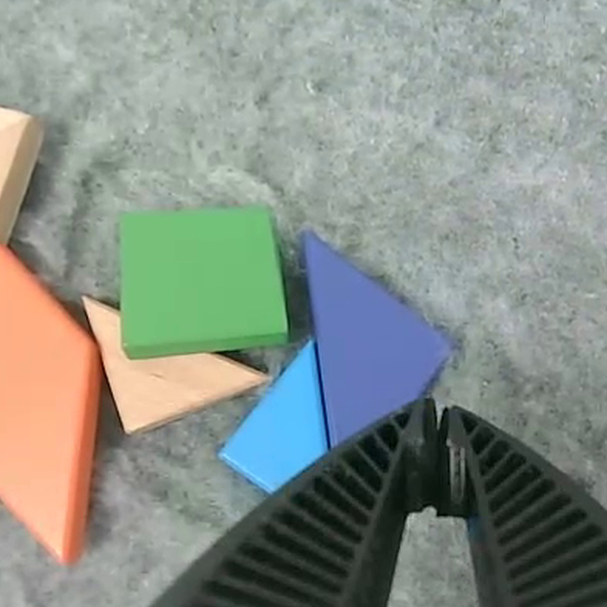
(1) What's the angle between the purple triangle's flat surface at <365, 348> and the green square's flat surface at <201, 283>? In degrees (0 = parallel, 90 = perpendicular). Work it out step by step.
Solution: Normal (right, down, forward): (-0.05, -0.27, -0.96)
Other normal: (-0.03, -0.37, -0.93)
Result: 6 deg
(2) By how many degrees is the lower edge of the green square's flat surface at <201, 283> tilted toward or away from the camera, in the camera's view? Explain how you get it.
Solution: Normal (right, down, forward): (-0.03, -0.37, -0.93)
Result: 23 deg toward
